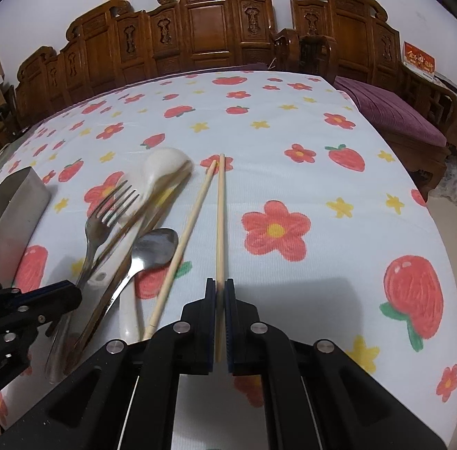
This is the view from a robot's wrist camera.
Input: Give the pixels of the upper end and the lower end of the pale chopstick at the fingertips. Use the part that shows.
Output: (221, 154) and (219, 362)
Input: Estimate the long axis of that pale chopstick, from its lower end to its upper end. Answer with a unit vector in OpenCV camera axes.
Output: (-0.02, -0.79, 0.62)
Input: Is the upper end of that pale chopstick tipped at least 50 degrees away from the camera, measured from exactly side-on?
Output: no
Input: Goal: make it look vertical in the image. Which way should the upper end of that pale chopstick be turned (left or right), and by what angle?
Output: 0 degrees
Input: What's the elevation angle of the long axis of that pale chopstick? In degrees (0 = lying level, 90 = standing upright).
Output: 2 degrees
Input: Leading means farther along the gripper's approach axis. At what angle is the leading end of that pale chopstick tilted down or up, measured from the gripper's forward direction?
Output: 39 degrees up
